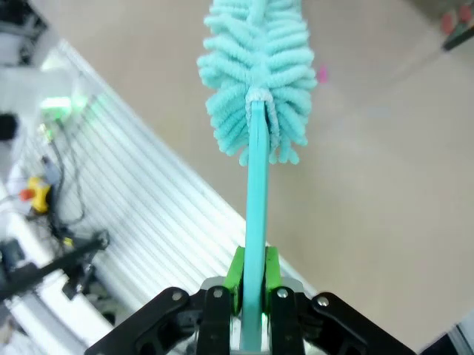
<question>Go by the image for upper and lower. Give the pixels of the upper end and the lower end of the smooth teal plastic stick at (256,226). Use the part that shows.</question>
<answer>(260,101) and (249,351)</answer>
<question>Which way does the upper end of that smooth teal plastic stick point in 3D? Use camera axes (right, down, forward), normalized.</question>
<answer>(0.05, -0.99, 0.16)</answer>
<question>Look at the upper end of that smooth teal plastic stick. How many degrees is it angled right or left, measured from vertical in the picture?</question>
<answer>right by 3°</answer>
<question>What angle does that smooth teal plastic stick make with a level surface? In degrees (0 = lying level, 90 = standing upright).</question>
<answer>19°</answer>
